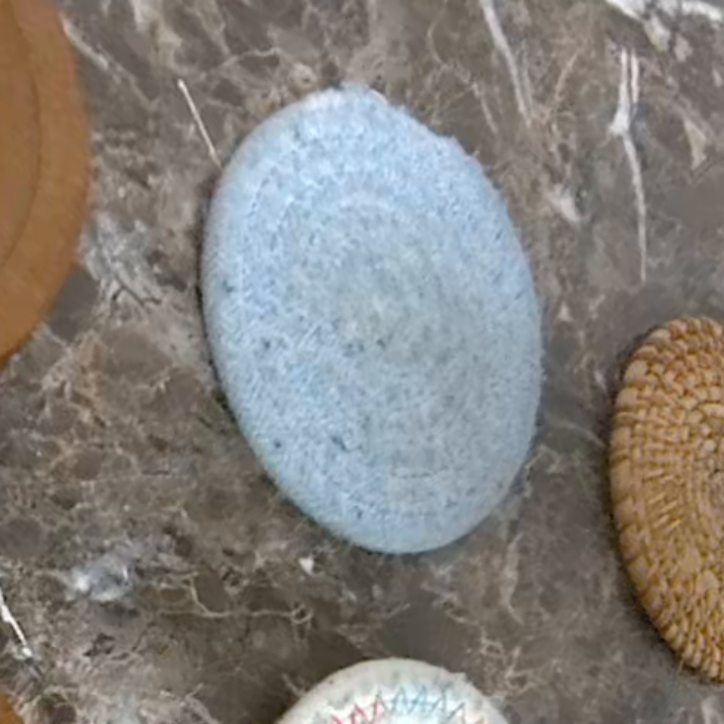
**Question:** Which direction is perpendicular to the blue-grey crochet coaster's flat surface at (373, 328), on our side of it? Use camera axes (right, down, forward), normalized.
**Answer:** (0.69, -0.30, -0.66)

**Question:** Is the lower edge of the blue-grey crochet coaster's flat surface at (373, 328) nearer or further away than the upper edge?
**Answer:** Nearer

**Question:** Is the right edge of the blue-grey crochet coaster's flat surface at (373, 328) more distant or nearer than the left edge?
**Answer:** More distant

